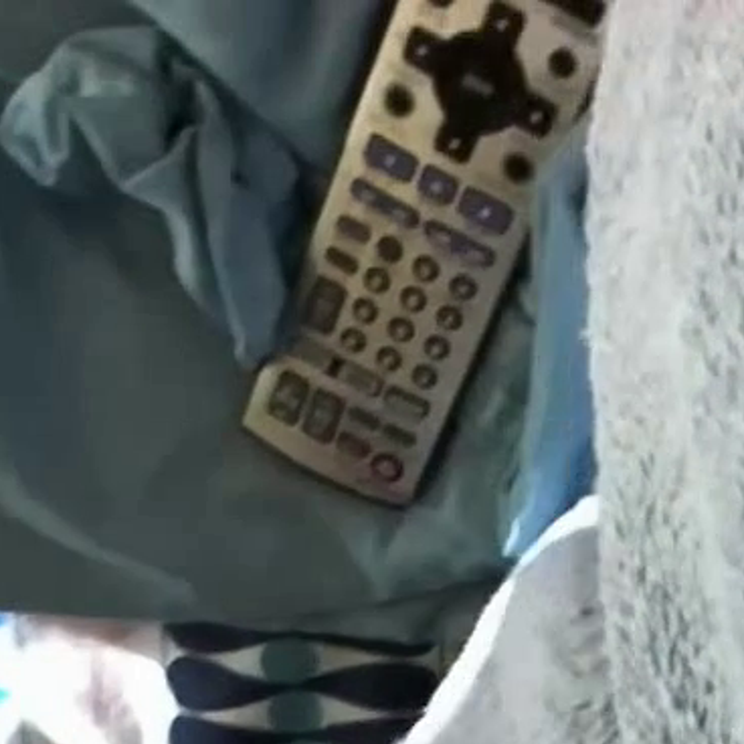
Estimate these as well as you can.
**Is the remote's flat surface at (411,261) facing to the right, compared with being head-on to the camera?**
Nope

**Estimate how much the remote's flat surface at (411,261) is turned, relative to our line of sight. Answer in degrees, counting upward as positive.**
-6

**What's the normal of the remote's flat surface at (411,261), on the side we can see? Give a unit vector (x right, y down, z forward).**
[-0.24, 0.17, -0.96]

